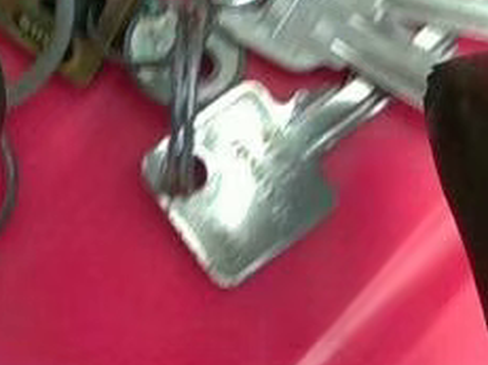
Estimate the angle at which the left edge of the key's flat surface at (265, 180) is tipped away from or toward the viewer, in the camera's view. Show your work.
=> Normal (right, down, forward): (0.11, -0.16, -0.98)
Result: 8 degrees toward the viewer
